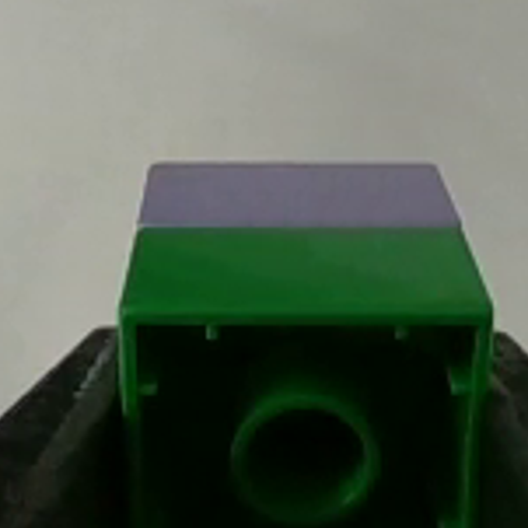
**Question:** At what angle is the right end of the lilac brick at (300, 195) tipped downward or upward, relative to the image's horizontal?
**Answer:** 0°

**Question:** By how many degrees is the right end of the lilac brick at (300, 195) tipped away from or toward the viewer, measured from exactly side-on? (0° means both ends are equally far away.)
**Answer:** Away by 7°

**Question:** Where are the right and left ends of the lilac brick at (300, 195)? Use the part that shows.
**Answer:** (459, 195) and (141, 195)

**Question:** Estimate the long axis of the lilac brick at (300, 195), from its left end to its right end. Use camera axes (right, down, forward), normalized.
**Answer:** [1.00, -0.01, 0.10]

